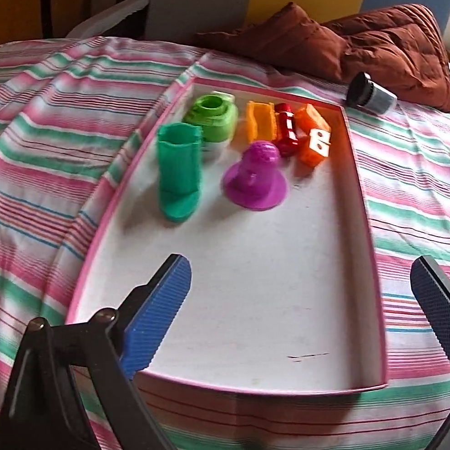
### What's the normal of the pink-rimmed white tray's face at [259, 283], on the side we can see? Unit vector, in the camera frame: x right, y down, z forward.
x=0.04, y=-0.55, z=-0.83

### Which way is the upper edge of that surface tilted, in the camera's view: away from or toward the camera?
away

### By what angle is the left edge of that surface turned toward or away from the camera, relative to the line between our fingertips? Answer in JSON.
{"direction": "toward", "degrees": 14}

